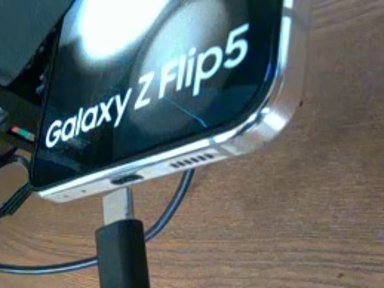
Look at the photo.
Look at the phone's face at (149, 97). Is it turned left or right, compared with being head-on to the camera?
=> Left.
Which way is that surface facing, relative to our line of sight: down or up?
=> Up.
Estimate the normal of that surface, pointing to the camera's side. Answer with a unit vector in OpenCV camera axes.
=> [-0.65, -0.36, -0.66]
